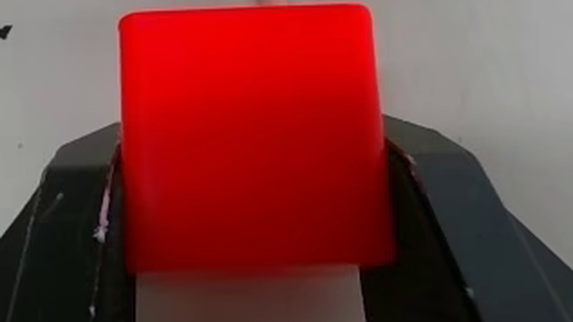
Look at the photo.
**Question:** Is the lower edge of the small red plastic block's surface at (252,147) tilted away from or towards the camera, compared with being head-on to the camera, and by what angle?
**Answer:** towards the camera by 8 degrees

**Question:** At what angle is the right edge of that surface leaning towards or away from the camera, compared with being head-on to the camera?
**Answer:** away from the camera by 3 degrees

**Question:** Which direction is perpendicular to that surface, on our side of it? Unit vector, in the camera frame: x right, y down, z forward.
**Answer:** x=0.10, y=-0.12, z=-0.99

